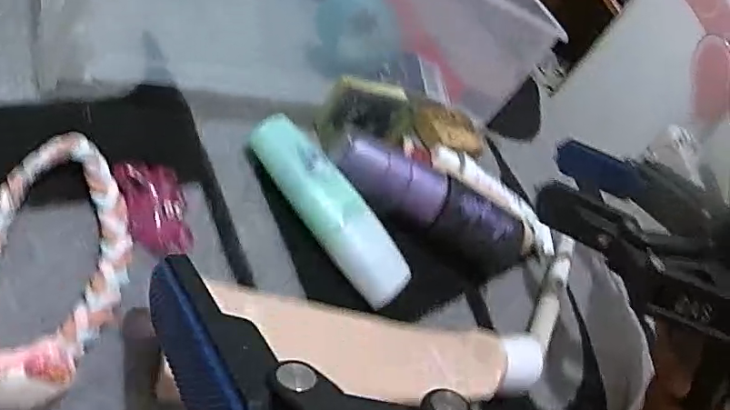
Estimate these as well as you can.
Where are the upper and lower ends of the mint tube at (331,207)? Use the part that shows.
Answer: (261,121) and (396,296)
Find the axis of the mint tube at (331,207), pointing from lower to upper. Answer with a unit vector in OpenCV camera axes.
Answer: x=-0.64, y=-0.76, z=0.07
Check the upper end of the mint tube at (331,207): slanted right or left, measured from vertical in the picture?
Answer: Left
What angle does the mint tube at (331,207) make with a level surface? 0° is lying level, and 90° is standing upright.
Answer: 2 degrees
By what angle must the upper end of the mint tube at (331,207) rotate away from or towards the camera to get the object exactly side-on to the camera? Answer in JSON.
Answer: {"turn": "towards", "degrees": 7}
